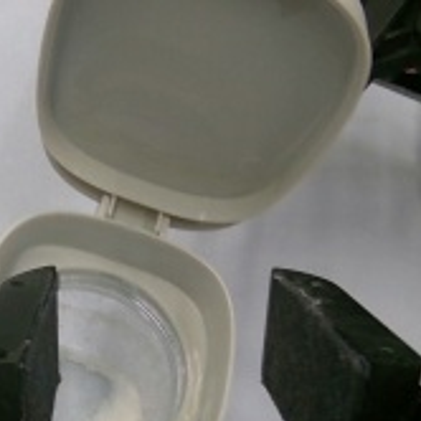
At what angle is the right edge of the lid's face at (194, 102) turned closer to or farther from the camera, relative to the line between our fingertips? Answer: 15 degrees closer to the camera
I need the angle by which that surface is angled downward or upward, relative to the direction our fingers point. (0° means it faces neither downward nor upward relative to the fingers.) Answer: 42 degrees downward
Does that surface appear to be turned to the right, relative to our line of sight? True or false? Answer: False
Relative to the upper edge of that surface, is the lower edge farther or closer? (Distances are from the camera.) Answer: Farther
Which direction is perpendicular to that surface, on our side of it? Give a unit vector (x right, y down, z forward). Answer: x=-0.16, y=0.73, z=-0.66
